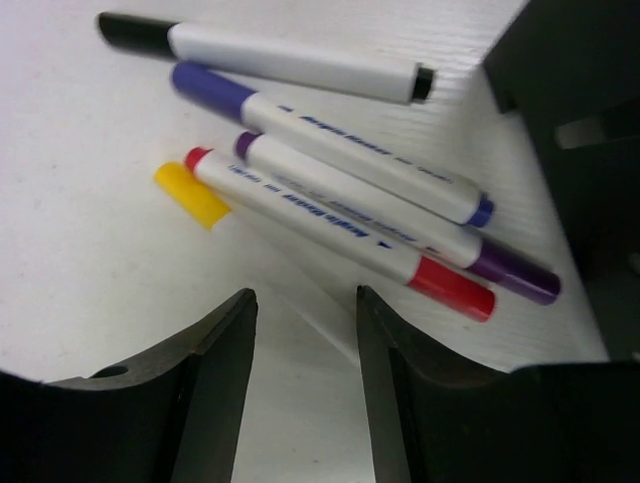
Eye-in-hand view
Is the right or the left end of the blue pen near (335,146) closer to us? right
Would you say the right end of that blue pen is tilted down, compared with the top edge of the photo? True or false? true
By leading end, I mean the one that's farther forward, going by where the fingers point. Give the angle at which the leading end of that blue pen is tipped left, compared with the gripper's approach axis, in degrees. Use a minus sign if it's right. 67
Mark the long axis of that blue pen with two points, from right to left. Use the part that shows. (490,216) and (172,73)
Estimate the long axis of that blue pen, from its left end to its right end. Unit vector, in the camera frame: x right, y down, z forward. (0.90, 0.43, -0.09)
